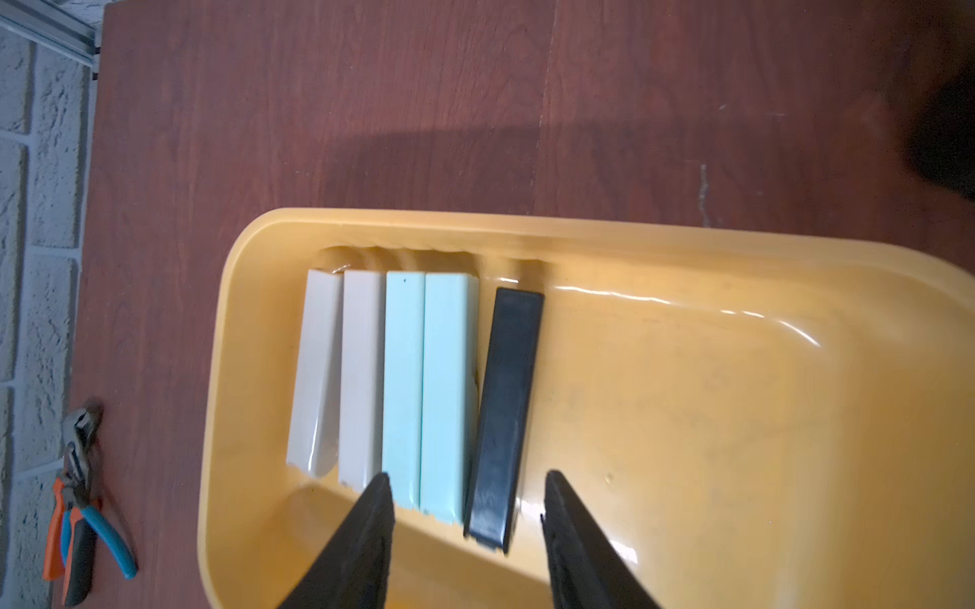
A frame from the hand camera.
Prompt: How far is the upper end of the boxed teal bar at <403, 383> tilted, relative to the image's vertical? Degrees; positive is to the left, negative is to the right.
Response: -1

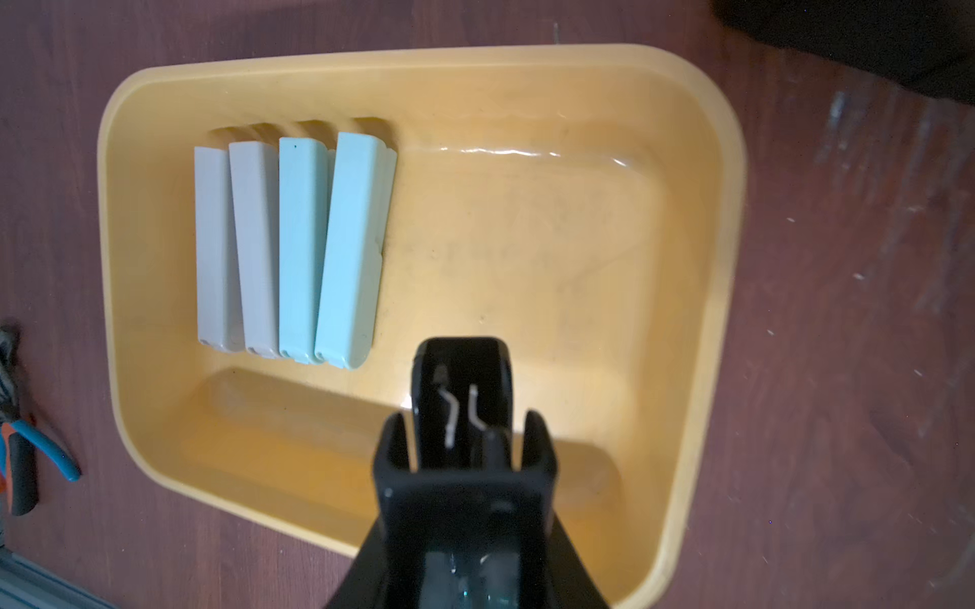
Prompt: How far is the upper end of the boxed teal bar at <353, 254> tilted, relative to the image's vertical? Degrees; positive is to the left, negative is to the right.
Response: -6

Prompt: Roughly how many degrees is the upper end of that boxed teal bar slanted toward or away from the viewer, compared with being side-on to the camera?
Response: toward by 5°

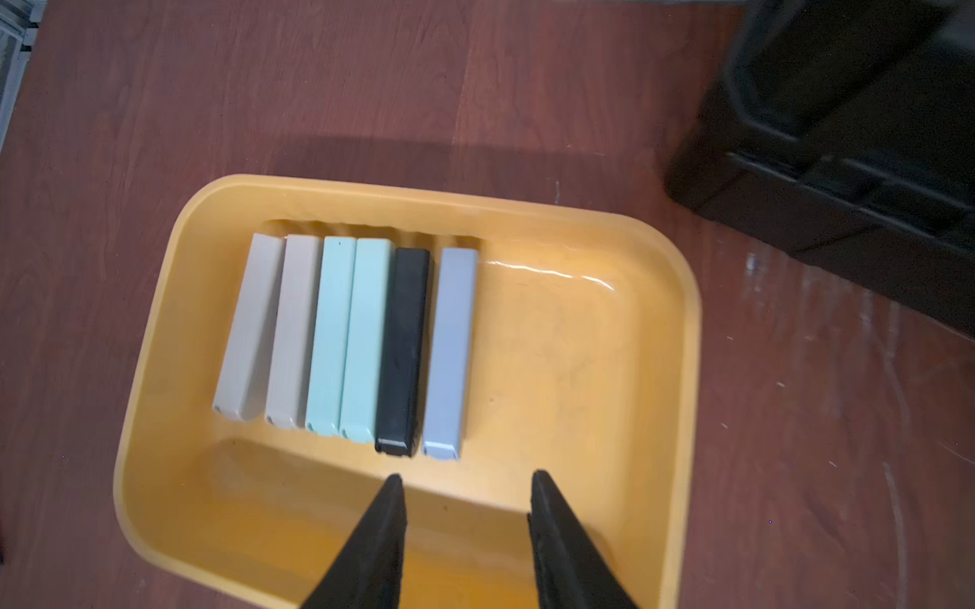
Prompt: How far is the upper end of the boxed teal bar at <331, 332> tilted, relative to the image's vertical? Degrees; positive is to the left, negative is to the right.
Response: -6

